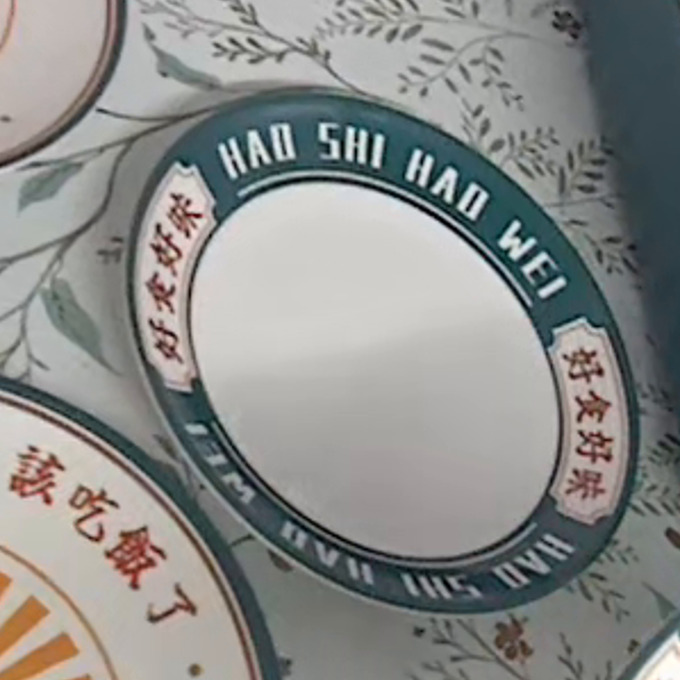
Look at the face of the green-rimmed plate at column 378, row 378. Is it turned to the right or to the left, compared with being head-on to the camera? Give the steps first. Normal (right, down, forward): x=0.41, y=-0.52, z=-0.75
Result: right
